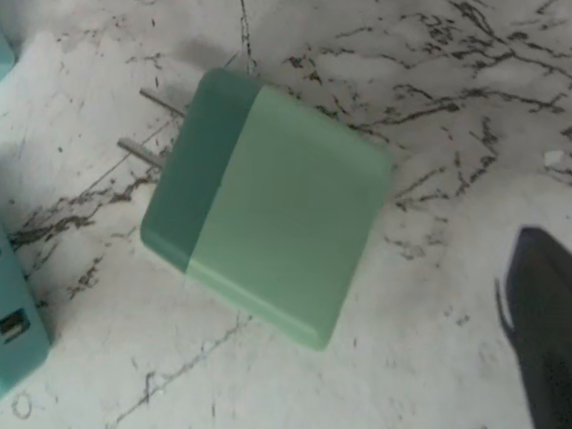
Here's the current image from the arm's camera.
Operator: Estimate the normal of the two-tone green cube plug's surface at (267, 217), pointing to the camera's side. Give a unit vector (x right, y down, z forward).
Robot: [-0.11, 0.19, -0.98]
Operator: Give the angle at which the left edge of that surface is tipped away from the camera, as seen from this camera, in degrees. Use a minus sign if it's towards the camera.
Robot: 8
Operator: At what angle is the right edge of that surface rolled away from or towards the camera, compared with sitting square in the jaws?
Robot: 12 deg towards the camera
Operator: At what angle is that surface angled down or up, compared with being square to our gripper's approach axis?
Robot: 41 deg up
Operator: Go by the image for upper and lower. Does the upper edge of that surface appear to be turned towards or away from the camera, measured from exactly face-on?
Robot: towards the camera
